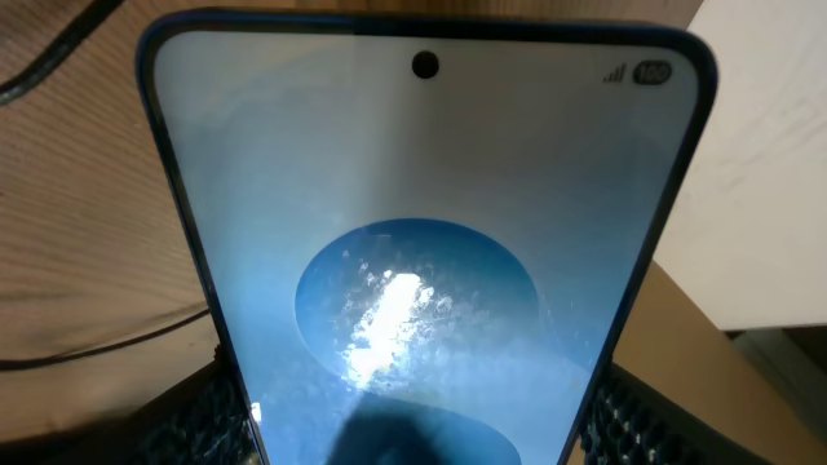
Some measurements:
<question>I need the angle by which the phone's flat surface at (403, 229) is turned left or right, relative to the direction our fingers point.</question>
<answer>1 degree left.</answer>
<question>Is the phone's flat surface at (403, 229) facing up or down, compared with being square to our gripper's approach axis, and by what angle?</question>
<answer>4 degrees down.</answer>
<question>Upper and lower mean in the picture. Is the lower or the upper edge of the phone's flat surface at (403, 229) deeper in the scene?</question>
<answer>Lower.</answer>
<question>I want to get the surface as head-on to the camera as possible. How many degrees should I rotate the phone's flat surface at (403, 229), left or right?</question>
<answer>Turn it 3 degrees right.</answer>
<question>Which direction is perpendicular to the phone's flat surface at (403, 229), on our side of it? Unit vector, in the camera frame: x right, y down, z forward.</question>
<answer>(-0.03, 0.49, -0.87)</answer>
